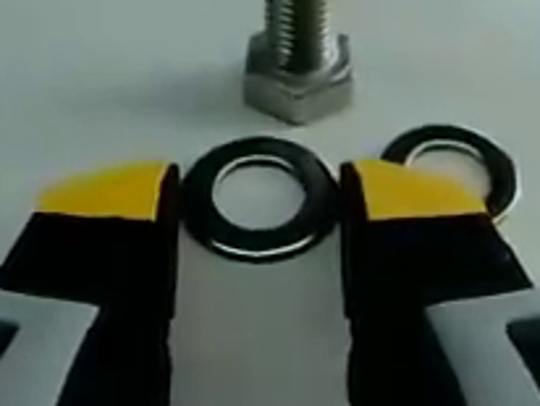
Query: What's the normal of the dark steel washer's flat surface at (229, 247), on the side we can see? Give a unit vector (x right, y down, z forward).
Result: (0.01, -0.56, -0.83)
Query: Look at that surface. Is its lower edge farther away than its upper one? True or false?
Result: False
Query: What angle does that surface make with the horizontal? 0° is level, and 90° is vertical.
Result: 3°
